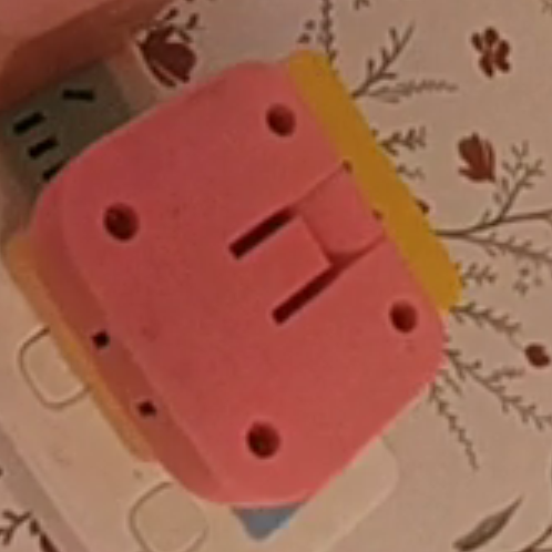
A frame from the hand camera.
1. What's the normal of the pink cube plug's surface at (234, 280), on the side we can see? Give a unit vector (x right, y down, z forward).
x=0.51, y=-0.20, z=-0.84
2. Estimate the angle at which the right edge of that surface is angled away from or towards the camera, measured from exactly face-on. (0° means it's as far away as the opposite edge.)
29° away
